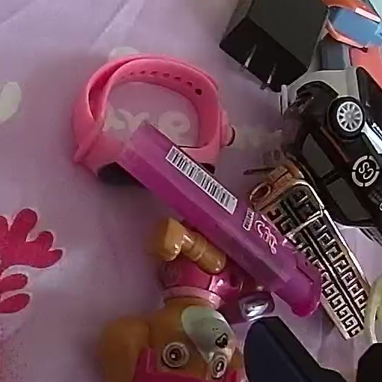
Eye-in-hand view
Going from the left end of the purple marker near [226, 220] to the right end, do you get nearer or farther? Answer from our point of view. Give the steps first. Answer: Ends: right [320, 304]; left [127, 140]
Axis, left to right (right, down, forward): x=0.75, y=0.61, z=0.26
Result: farther
